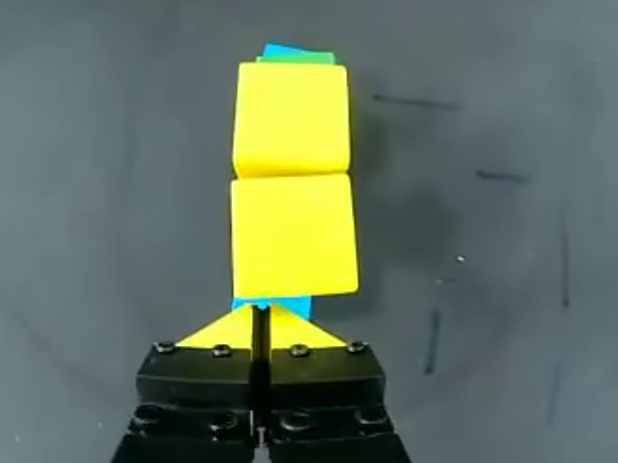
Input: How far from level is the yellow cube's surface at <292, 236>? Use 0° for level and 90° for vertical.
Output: 1 degree
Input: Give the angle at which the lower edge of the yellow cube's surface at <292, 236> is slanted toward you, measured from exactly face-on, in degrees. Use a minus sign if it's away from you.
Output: 6
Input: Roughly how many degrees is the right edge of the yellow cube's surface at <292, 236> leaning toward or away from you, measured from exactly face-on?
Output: 2 degrees away
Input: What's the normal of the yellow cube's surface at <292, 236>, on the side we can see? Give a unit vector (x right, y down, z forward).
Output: x=0.07, y=-0.11, z=-0.99
